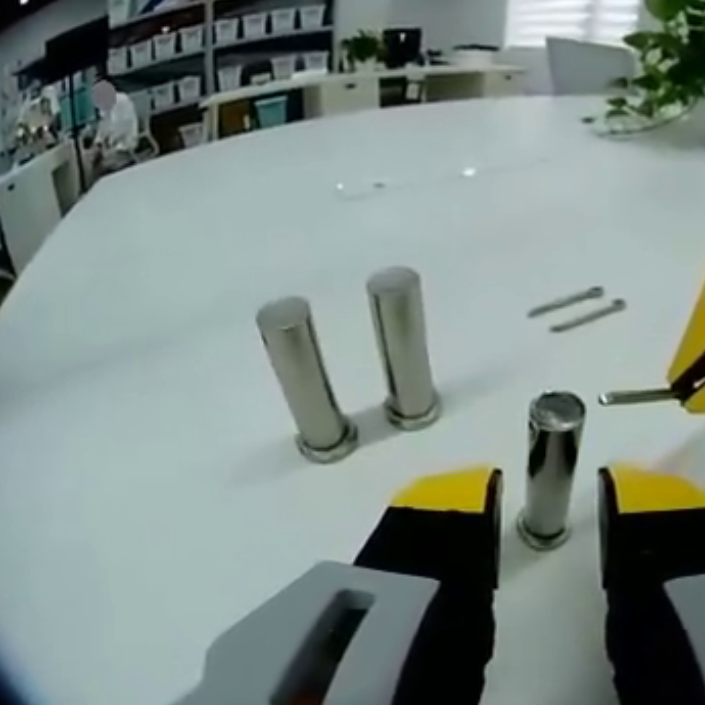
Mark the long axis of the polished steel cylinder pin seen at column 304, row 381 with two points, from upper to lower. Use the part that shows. column 278, row 300 and column 336, row 460
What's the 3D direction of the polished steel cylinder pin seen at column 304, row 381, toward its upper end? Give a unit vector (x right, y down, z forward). [-0.19, -0.77, -0.60]
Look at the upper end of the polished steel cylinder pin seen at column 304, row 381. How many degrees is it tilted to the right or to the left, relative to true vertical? 0°
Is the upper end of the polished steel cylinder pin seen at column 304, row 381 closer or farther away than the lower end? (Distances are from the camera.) closer
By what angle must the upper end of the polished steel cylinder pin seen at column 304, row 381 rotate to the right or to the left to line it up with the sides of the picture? turn it 20° to the right
